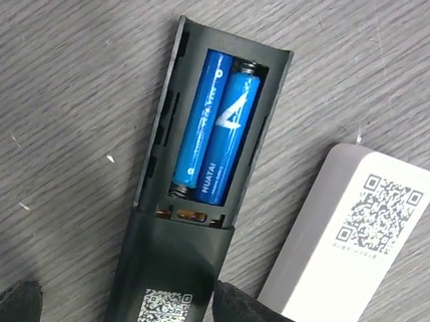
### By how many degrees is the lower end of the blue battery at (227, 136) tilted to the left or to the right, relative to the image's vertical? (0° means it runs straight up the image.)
Left by 17°.

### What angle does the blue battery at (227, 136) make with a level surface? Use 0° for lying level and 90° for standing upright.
1°.

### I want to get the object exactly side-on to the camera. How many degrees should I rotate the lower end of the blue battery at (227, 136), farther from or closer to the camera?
Turn it closer to the camera by 2°.

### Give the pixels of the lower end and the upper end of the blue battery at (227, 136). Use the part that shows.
(206, 203) and (250, 62)

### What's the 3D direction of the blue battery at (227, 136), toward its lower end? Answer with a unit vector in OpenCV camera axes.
(-0.28, 0.96, 0.10)

